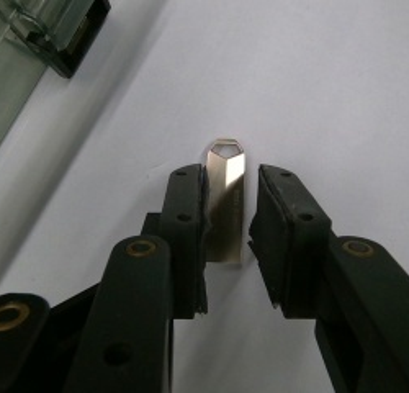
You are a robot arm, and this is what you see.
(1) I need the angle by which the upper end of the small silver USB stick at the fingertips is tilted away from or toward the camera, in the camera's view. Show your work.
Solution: Ends: upper (225, 139); lower (221, 262)
Axis, lower to upper (right, down, forward): (0.03, -1.00, -0.07)
Result: 5 deg toward
